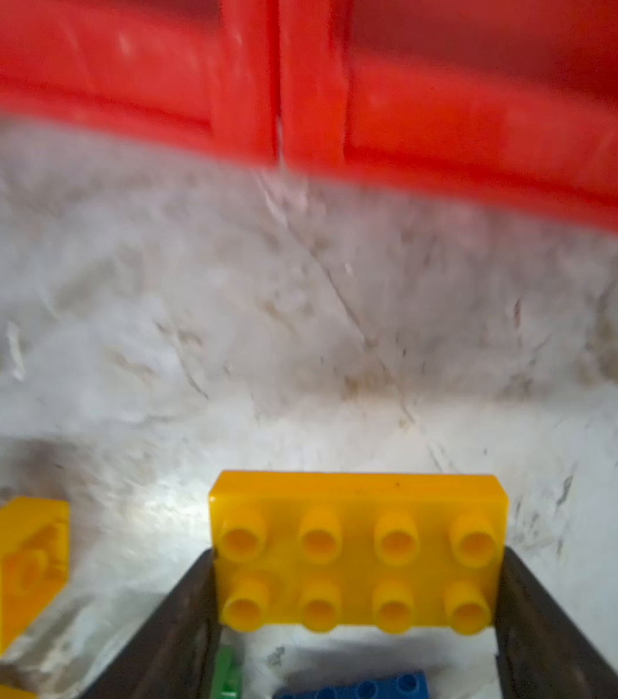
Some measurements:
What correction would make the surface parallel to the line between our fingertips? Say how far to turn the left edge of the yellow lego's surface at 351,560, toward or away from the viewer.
turn it 2 deg toward the viewer
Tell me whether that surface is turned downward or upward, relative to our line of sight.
down
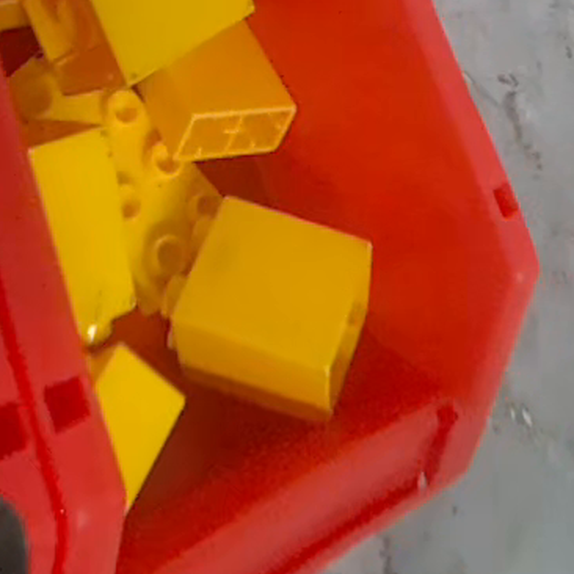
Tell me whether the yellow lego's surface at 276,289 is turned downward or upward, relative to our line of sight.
up
